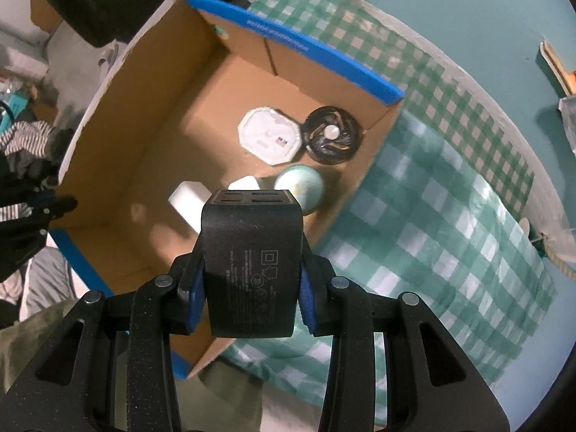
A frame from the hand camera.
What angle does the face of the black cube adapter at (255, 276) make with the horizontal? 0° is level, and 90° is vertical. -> 13°.
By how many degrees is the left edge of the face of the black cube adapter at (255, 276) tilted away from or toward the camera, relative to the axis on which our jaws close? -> Away by 2°.
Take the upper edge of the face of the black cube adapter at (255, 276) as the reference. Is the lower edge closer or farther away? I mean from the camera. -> Farther away.
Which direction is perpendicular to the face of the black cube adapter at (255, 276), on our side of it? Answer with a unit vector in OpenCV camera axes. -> x=0.12, y=0.25, z=-0.96
